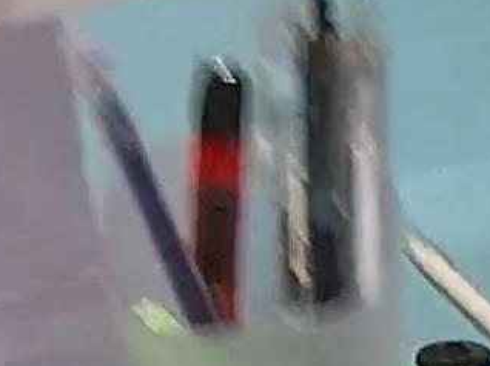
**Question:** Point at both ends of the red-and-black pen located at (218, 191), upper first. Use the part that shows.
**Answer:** (221, 59) and (218, 323)

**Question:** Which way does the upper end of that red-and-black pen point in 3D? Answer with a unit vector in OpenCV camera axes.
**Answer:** x=0.01, y=-0.99, z=-0.14

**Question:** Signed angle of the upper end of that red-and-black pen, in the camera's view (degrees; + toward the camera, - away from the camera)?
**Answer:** 9

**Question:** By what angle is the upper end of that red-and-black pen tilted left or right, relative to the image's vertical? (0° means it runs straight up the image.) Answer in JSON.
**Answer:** {"direction": "right", "degrees": 1}

